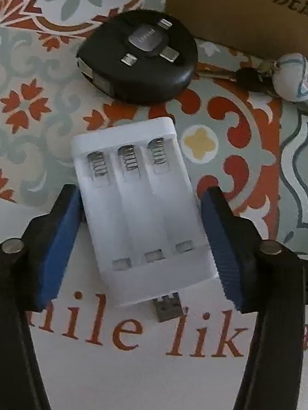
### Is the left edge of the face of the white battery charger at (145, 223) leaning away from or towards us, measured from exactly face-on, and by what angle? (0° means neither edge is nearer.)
5 degrees towards

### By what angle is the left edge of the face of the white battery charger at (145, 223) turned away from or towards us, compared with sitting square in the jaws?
3 degrees towards

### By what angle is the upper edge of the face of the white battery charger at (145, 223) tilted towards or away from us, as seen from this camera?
2 degrees away

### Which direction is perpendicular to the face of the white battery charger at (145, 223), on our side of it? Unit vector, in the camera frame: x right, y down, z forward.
(0.11, -0.09, -0.99)

